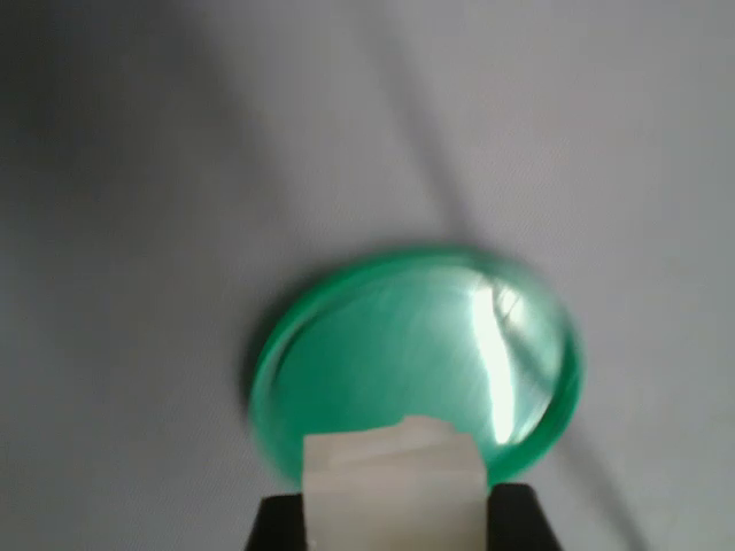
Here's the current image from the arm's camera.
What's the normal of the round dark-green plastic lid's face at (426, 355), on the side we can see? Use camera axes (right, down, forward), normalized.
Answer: x=0.14, y=0.47, z=-0.87
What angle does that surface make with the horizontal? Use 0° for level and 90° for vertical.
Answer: 3°
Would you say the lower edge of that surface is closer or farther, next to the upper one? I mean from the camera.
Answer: Farther
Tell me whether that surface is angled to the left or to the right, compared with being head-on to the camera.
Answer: To the right
